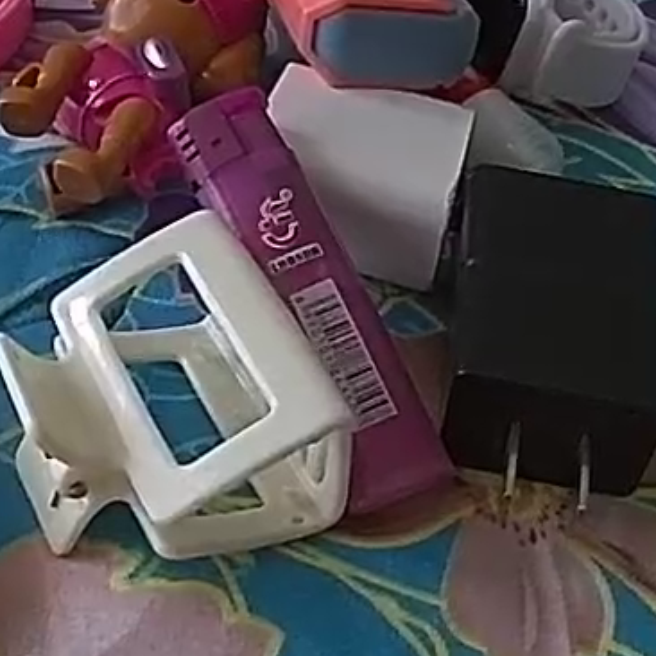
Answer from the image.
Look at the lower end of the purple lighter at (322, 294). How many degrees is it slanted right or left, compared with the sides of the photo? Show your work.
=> Ends: lower (428, 493); upper (208, 99)
Result: 29 deg right
